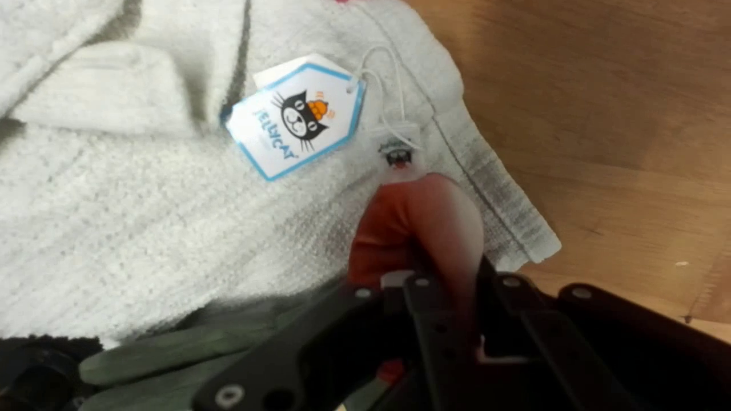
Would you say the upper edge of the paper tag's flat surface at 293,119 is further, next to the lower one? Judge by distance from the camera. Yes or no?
No
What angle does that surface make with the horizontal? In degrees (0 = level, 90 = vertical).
12 degrees
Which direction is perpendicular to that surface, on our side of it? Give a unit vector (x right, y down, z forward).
x=0.18, y=0.36, z=-0.91
